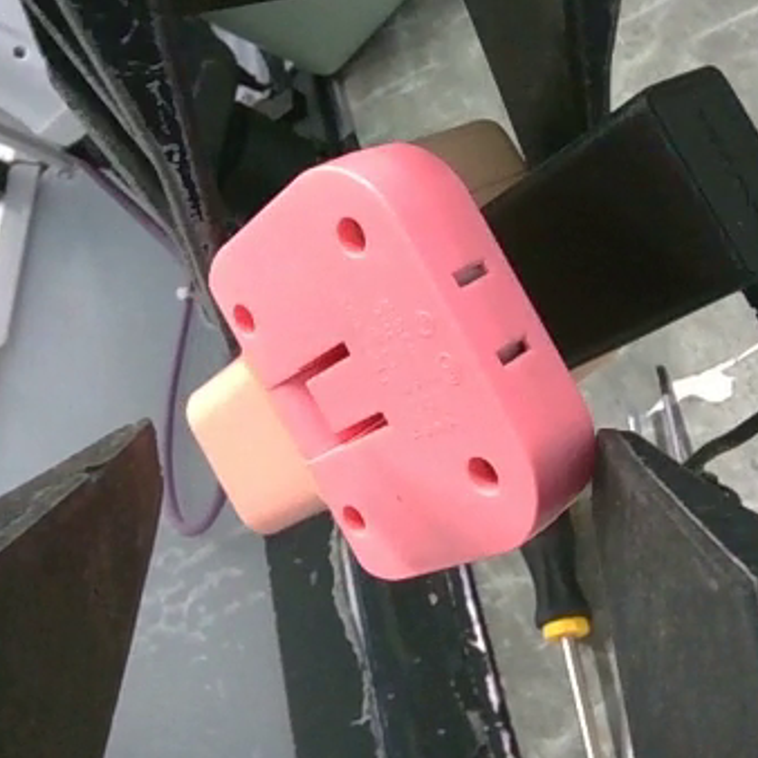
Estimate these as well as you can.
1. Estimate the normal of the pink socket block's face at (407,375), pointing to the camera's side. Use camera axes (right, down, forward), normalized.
x=-0.67, y=0.35, z=-0.65
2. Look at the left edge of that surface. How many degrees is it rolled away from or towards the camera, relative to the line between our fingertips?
40° away.
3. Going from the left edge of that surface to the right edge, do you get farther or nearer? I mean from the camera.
Nearer.
